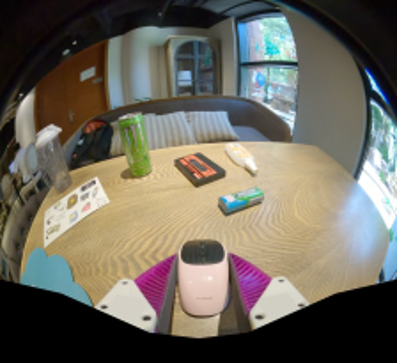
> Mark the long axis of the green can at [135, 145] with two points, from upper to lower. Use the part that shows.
[129, 114] and [142, 176]
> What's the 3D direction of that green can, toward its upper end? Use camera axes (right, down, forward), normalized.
[-0.03, -0.82, -0.58]
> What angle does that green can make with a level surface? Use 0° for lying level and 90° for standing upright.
90 degrees
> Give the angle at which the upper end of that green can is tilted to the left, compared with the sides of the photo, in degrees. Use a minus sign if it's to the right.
12
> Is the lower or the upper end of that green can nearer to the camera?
Upper
